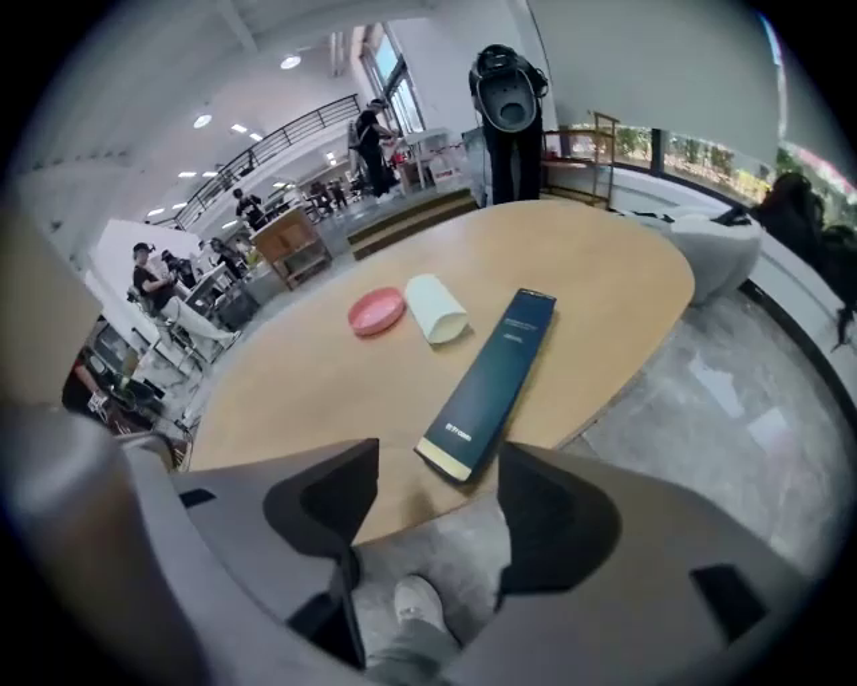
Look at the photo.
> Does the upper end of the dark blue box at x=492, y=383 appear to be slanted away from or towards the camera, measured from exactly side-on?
away from the camera
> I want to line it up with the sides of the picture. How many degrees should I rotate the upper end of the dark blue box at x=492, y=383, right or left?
turn it left by 27 degrees
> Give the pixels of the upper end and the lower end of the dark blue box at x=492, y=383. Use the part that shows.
x=535, y=289 and x=441, y=474
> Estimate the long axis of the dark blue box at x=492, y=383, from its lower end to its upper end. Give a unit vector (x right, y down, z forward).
x=0.54, y=-0.73, z=0.41
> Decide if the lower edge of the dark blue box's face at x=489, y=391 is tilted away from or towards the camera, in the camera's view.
towards the camera
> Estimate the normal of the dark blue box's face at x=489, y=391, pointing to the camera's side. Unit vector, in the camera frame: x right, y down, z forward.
x=-0.28, y=-0.62, z=-0.73
